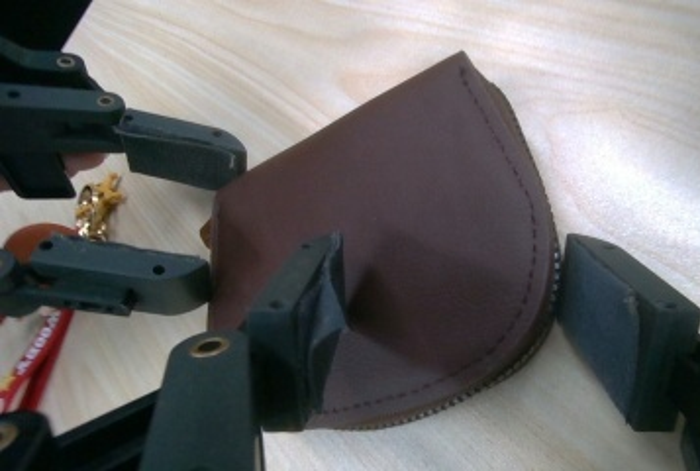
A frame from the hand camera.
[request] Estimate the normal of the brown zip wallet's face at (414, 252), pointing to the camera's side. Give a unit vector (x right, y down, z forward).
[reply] (-0.58, -0.24, -0.78)
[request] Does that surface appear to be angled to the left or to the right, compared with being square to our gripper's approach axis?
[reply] Left.
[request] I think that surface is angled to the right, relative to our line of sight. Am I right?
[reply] No.
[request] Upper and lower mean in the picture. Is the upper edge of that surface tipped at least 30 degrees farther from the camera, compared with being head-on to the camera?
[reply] No.
